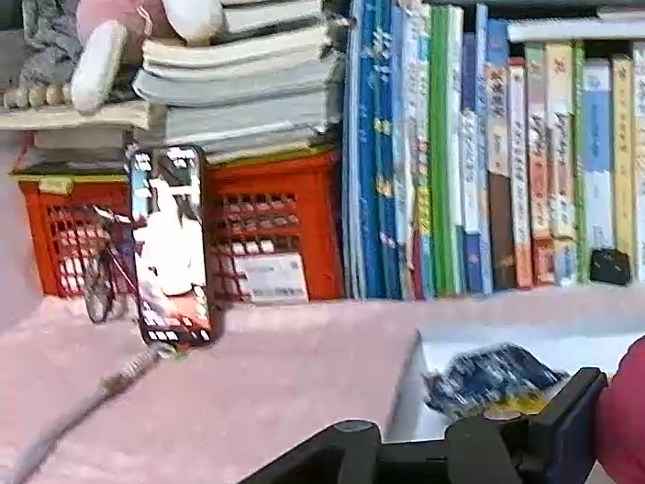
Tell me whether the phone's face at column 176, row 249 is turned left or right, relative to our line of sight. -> left
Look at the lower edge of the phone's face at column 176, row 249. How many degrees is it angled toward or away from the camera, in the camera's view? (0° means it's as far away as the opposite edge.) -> 4 degrees away from the camera
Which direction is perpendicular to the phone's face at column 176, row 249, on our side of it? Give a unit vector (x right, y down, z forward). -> (-0.25, 0.06, -0.97)
